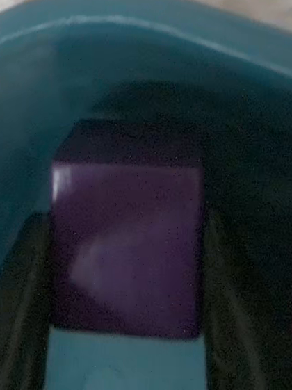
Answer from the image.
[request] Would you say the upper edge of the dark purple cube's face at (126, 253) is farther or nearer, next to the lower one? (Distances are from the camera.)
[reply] Nearer.
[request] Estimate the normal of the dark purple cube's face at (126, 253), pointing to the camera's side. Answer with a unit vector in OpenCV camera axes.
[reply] (0.01, 0.29, -0.96)
